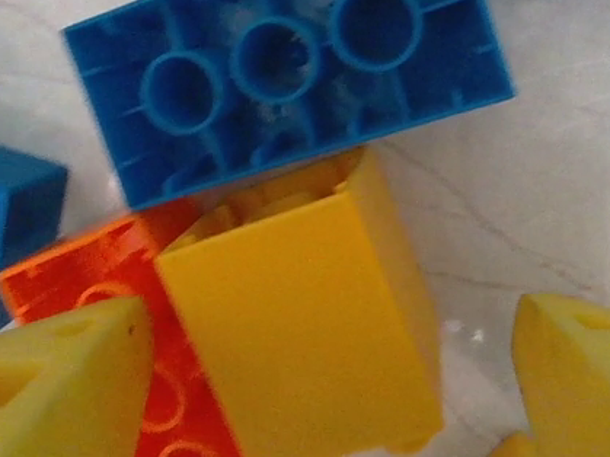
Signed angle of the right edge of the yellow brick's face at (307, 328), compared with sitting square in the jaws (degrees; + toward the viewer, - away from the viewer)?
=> 9
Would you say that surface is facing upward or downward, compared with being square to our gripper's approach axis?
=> Upward.
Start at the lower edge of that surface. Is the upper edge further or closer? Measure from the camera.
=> Closer.
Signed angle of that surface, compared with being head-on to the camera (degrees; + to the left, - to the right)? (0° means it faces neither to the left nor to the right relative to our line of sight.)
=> 12
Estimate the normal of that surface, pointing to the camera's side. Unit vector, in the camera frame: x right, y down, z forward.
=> x=-0.19, y=0.35, z=-0.92
